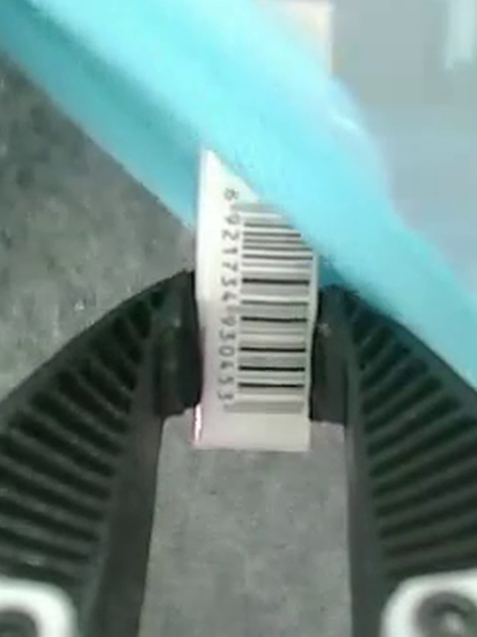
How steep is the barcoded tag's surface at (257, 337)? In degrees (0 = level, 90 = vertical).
11 deg

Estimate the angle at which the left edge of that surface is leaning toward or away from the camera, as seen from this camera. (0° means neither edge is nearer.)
Away by 3 deg

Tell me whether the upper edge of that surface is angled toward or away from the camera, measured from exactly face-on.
Toward

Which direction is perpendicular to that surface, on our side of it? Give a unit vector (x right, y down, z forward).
x=-0.08, y=0.25, z=-0.96

